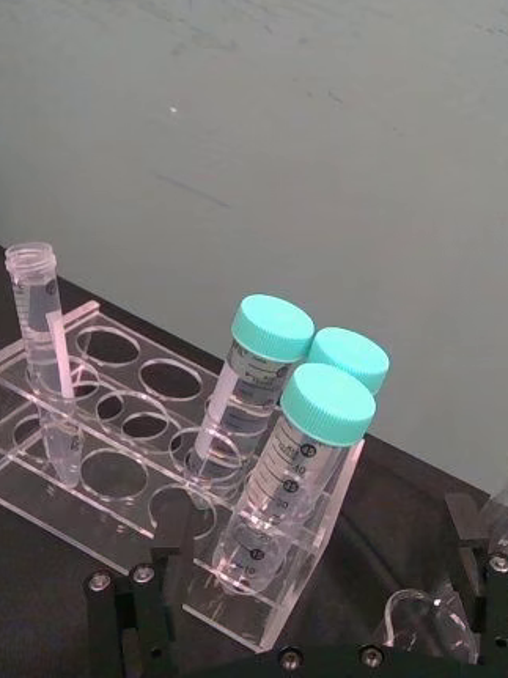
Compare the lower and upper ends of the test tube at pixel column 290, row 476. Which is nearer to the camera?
upper
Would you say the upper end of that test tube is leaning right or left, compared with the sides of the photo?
right
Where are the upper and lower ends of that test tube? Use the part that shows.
column 344, row 372 and column 230, row 589
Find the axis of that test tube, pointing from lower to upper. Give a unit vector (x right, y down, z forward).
[0.35, -0.81, -0.47]
